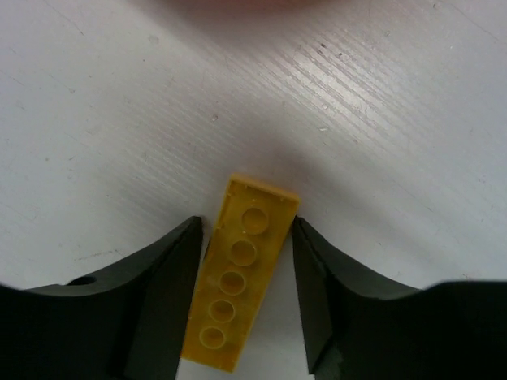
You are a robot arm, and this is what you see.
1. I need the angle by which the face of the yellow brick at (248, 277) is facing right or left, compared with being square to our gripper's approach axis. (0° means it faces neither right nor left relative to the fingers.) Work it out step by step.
Normal (right, down, forward): [-0.07, 0.23, -0.97]
Fingers: [0.02, -0.78, 0.63]
Result: Left by 4°.
